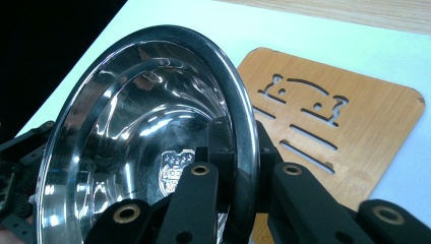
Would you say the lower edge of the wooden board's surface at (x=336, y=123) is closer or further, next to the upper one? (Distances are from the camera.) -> closer
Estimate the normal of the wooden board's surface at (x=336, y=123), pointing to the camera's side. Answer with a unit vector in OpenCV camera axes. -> (-0.45, -0.40, -0.80)
